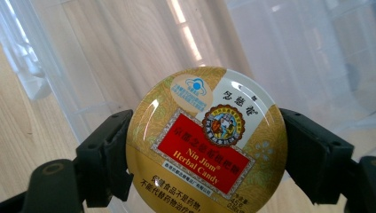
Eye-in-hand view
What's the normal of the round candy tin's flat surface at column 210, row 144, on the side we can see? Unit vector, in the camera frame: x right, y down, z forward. x=0.01, y=0.02, z=-1.00
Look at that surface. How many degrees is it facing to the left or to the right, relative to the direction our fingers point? 0°
